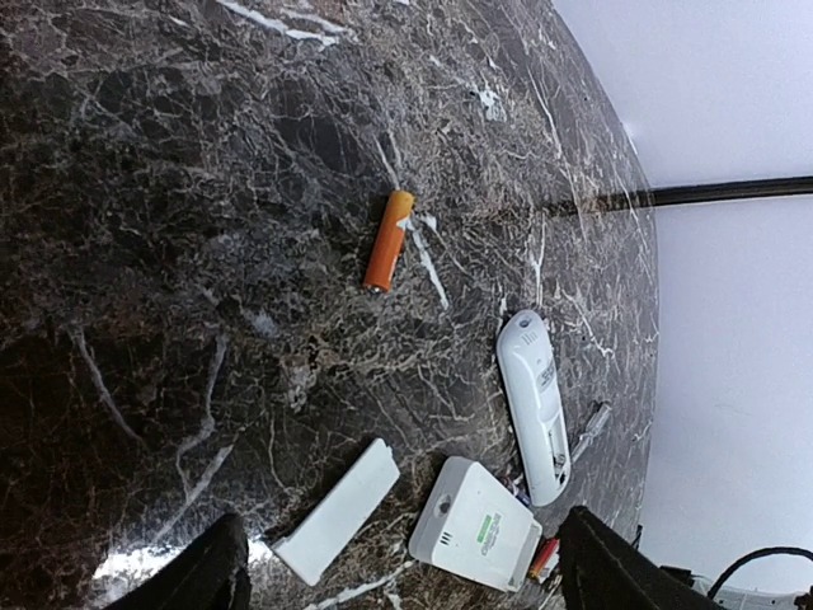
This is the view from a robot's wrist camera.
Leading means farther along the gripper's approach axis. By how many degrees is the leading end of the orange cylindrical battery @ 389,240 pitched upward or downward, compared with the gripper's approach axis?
50° upward
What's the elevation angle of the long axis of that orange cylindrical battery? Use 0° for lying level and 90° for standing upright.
2°
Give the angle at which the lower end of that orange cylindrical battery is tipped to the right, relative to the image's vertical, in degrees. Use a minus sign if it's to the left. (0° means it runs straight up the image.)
-16
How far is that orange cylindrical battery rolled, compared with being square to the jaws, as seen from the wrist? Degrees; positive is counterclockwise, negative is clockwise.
-20
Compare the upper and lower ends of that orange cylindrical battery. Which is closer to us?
The lower end
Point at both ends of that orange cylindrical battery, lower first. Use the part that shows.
375,290 and 404,191
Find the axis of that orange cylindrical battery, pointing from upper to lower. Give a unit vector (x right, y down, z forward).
[-0.25, 0.93, -0.27]
